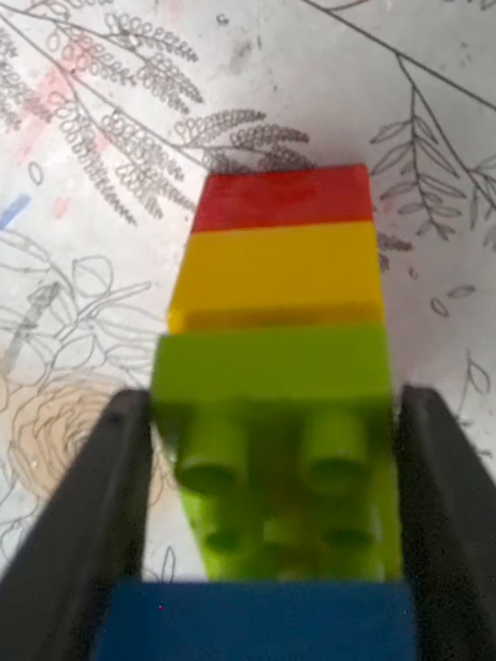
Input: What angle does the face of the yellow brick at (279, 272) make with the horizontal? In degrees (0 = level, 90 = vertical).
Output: 87 degrees.
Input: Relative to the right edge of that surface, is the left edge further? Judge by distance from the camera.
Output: Yes.
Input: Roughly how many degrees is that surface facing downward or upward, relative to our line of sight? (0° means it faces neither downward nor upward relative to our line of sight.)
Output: 52 degrees upward.
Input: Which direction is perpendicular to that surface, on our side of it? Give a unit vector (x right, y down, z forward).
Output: (-0.11, -0.75, -0.66)
